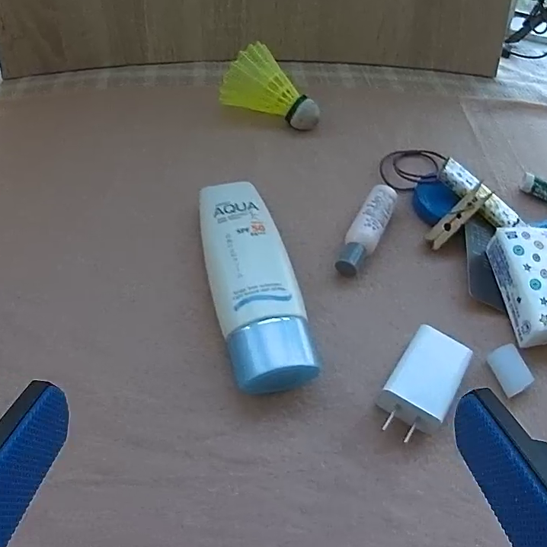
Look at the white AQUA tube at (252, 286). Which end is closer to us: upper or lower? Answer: lower
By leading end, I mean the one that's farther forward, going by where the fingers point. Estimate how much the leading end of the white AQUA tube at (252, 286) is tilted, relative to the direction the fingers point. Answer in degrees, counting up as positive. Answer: 35
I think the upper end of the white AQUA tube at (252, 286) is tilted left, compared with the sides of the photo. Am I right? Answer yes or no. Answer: yes
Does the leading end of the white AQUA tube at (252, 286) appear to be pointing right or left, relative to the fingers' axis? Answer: left
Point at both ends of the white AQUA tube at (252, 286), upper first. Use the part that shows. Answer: (227, 181) and (278, 391)
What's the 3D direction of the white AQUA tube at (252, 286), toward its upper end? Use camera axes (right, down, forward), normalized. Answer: x=-0.22, y=-0.79, z=0.57
